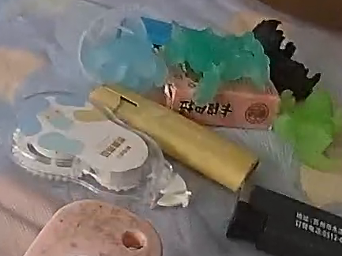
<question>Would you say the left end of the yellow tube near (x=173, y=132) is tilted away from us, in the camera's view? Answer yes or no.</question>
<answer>yes</answer>
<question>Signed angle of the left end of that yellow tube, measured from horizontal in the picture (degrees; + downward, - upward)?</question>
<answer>-31</answer>
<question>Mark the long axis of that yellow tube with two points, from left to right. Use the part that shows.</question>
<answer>(x=94, y=87) and (x=250, y=180)</answer>
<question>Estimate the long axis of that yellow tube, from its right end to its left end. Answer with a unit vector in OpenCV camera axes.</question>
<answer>(-0.82, -0.48, 0.31)</answer>
